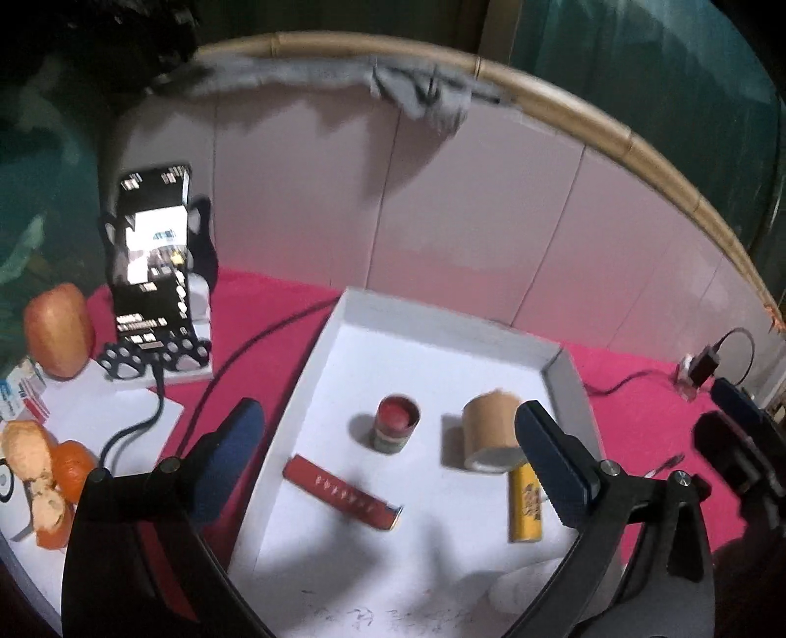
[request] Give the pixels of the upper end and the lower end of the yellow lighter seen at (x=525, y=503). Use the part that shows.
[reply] (x=523, y=464) and (x=526, y=542)
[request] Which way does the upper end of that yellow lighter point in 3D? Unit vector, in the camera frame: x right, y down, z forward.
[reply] (0.15, -0.60, 0.79)
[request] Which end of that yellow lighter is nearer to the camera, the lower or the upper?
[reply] The lower end.
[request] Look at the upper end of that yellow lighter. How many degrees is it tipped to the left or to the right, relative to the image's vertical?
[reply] To the left by 3 deg.
